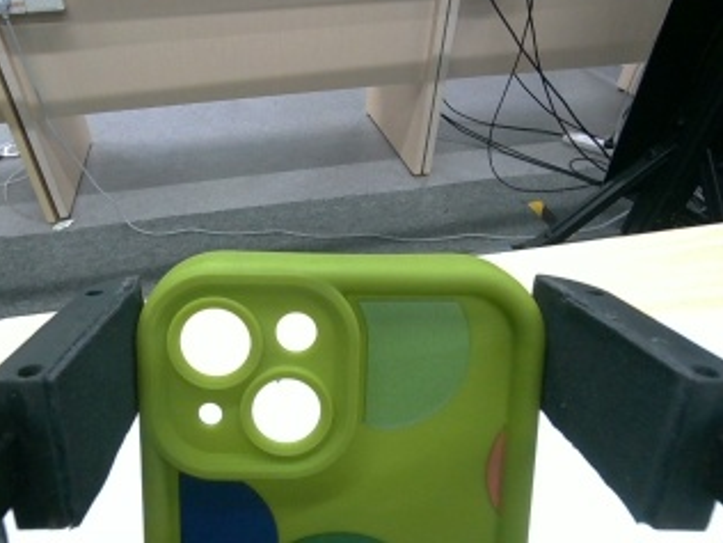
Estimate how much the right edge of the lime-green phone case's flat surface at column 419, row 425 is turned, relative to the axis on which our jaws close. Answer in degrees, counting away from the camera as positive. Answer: 1
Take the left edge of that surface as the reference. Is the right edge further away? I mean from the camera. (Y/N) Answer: Y
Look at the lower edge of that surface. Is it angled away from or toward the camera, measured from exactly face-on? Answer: away from the camera
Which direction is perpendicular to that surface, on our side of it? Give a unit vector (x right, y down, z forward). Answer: (0.14, 0.14, -0.98)
